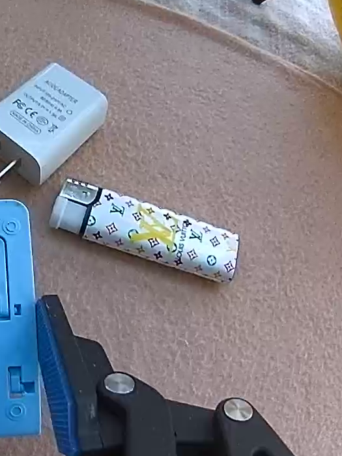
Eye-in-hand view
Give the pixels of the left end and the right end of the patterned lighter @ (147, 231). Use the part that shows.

(56, 198) and (237, 265)

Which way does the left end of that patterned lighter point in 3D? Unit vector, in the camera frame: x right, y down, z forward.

[-0.92, -0.33, -0.19]

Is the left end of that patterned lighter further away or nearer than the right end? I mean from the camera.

Nearer

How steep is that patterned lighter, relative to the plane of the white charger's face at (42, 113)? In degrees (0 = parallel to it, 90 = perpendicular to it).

1°

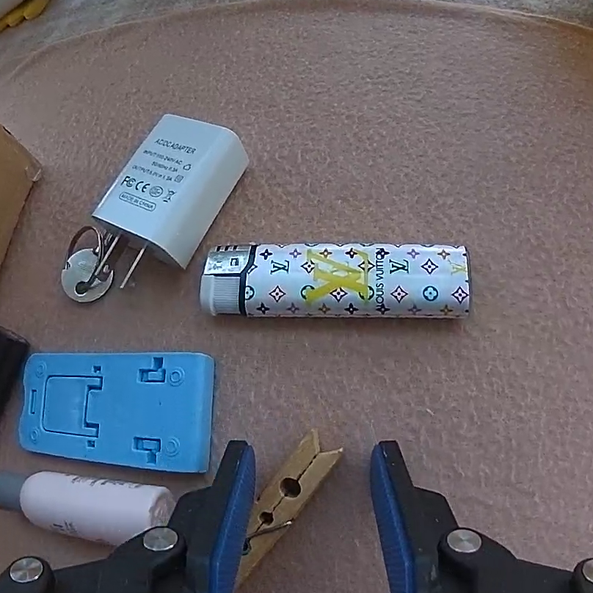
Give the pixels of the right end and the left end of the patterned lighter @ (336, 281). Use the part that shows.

(471, 284) and (200, 282)

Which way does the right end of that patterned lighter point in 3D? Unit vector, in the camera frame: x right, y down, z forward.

[0.98, 0.01, -0.18]

